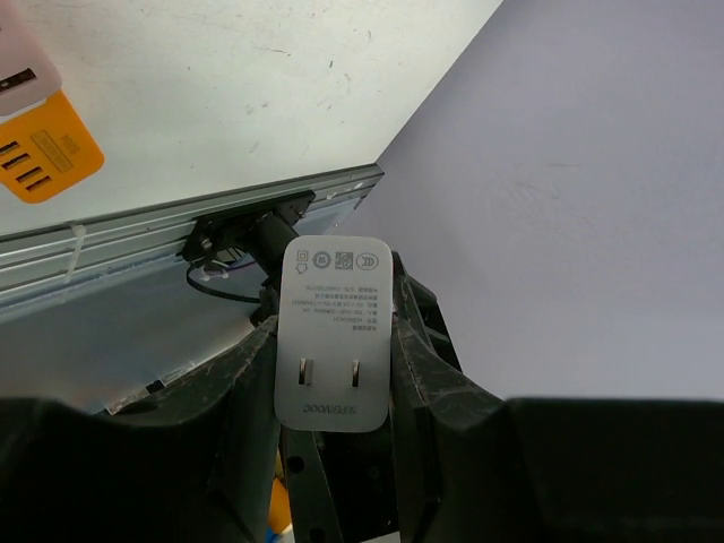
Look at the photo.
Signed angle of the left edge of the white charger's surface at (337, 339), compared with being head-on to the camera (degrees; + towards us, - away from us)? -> 0
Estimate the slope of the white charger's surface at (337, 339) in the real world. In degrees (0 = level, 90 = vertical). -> 89°
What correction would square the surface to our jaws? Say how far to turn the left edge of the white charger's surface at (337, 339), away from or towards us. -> turn it 3° away from us
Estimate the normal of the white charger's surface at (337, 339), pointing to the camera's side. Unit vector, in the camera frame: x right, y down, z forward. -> (0.05, -0.24, -0.97)
